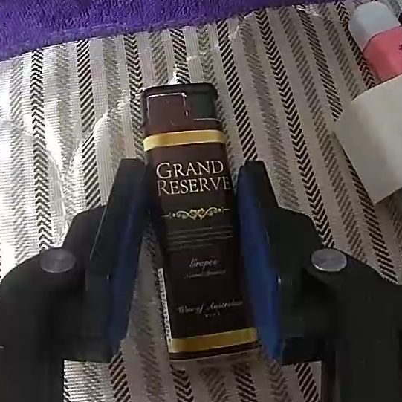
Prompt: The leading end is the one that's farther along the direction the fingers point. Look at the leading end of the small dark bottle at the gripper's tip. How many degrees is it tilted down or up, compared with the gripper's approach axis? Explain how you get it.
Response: Ends: upper 178,83; lower 211,357
Axis, lower to upper (right, down, forward): [-0.12, -0.97, 0.23]
Fingers: [-0.03, -0.55, 0.84]
Result: Up by 43°.

